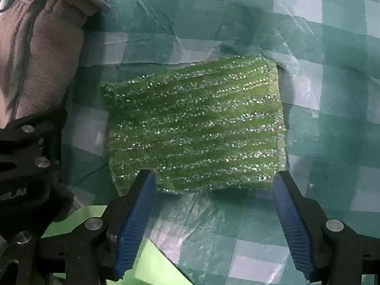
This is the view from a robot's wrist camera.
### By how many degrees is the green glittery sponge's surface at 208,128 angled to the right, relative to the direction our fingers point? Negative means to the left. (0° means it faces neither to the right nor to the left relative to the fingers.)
-3

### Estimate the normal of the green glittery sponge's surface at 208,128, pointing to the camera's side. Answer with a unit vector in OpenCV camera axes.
(-0.14, 0.06, -0.99)

